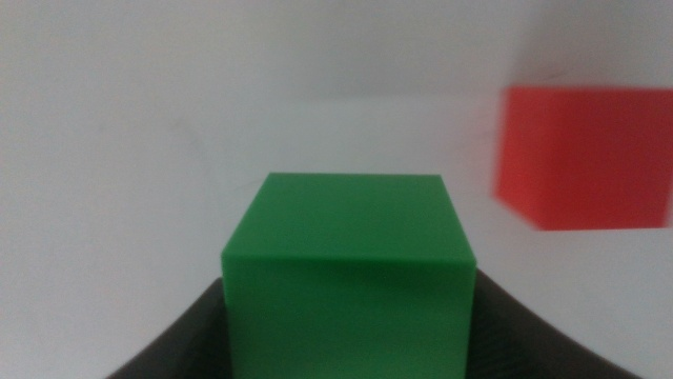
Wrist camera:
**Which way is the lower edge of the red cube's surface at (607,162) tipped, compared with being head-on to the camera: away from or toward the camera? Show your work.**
Normal (right, down, forward): (-0.01, 0.23, -0.97)
Result: Away from the camera.

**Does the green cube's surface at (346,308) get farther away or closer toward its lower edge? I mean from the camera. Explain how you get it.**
Normal (right, down, forward): (0.00, 0.22, -0.98)
Result: Farther away.

